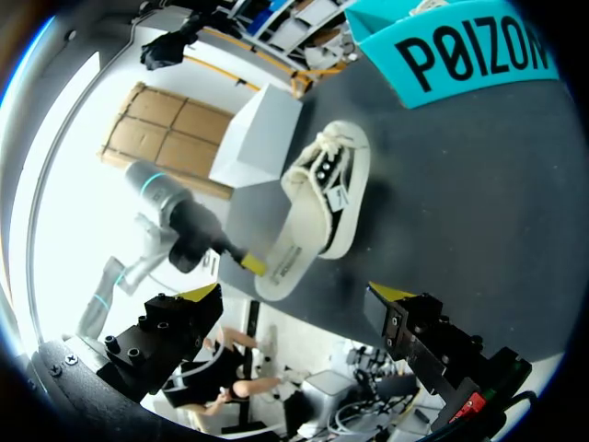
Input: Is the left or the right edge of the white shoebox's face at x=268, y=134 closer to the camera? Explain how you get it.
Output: Normal (right, down, forward): (0.59, 0.09, -0.80)
Result: left
